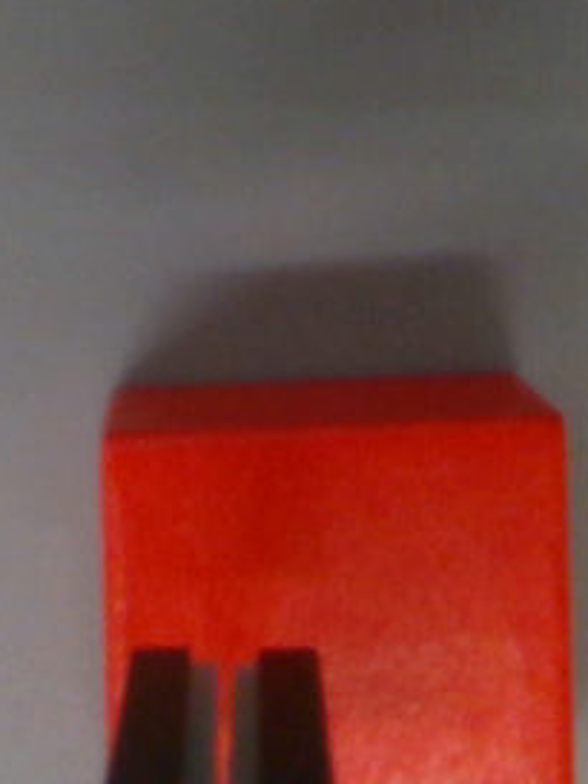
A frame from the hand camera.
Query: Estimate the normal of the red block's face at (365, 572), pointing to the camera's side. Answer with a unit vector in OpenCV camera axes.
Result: [0.09, 0.20, -0.98]
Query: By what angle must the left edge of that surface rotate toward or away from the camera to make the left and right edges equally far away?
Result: Turn it away from the camera by 8°.
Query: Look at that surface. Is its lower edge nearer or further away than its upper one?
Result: Further away.
